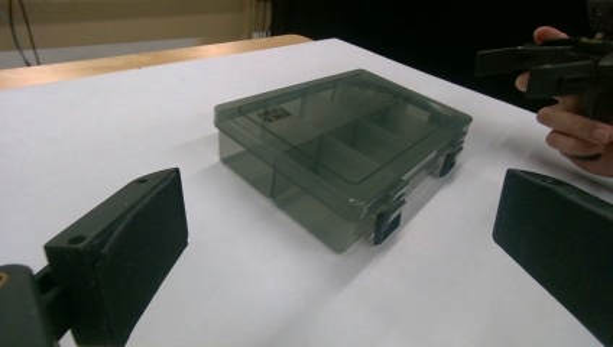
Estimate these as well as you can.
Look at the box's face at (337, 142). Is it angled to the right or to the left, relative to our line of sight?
To the right
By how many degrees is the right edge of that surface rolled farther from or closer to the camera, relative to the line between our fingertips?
Farther from the camera by 9°
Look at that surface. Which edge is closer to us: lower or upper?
The lower edge
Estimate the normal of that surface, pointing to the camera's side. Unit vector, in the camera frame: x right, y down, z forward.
x=0.16, y=-0.80, z=-0.58
